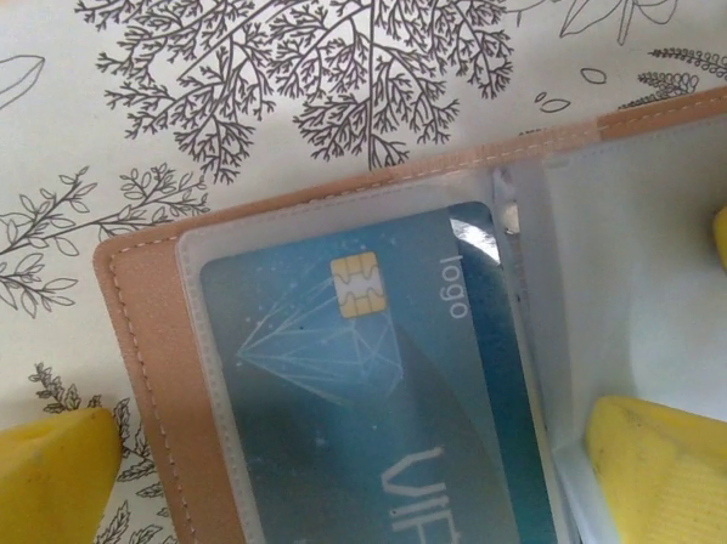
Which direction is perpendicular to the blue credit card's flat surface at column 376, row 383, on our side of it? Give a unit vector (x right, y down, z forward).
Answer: (0.09, 0.09, -0.99)
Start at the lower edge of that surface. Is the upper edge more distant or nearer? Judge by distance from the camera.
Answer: Nearer
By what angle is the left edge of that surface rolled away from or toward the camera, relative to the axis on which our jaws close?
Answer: 3 degrees toward the camera
